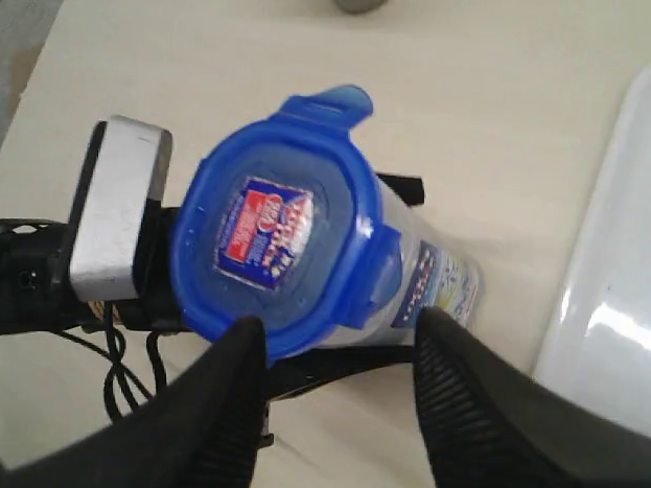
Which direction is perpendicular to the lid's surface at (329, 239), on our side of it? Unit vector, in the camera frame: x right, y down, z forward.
[-0.50, -0.18, -0.85]
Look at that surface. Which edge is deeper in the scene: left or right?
left
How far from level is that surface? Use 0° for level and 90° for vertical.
2°
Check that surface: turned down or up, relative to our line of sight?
up
